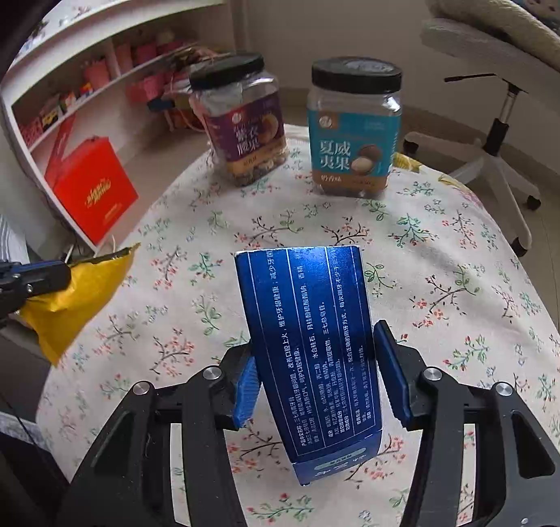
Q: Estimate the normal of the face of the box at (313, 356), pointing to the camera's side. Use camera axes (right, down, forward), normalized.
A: (0.23, -0.07, -0.97)
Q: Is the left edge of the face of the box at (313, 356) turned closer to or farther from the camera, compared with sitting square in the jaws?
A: Closer to the camera
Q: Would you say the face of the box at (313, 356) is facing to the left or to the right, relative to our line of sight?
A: To the right
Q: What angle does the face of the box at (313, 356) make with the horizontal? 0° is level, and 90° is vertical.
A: 36 degrees
